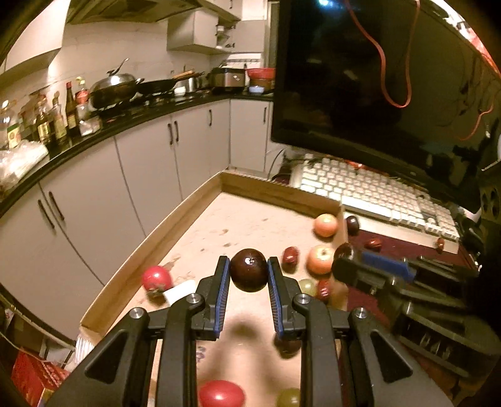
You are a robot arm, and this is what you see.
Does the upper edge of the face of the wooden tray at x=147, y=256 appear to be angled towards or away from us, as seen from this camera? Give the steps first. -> Normal (right, down, forward): x=0.93, y=0.12, z=-0.34
Result: towards
